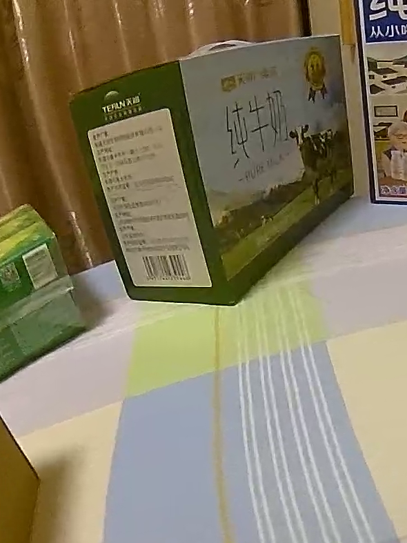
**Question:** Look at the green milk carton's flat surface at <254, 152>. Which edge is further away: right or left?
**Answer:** The right edge

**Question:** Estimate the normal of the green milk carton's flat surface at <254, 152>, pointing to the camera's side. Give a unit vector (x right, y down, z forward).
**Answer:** (0.78, 0.03, -0.63)

